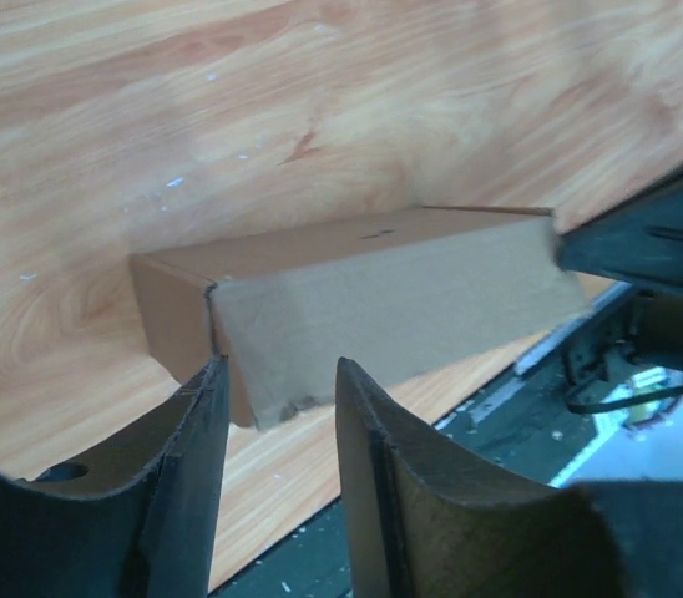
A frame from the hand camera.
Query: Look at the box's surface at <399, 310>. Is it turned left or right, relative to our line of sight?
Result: right
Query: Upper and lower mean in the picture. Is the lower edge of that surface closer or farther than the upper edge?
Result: closer
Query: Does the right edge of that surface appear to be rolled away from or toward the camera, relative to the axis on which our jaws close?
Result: away from the camera
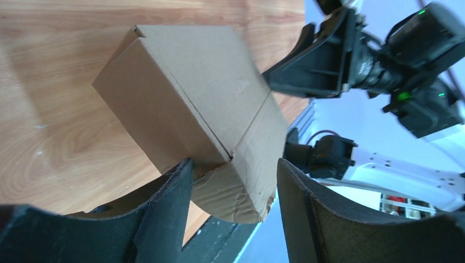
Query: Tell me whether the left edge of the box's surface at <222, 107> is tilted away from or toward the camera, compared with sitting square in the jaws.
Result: toward the camera
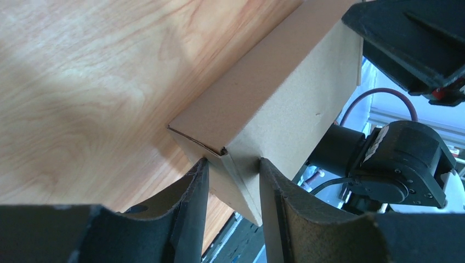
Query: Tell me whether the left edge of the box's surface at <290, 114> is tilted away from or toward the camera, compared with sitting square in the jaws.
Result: toward the camera
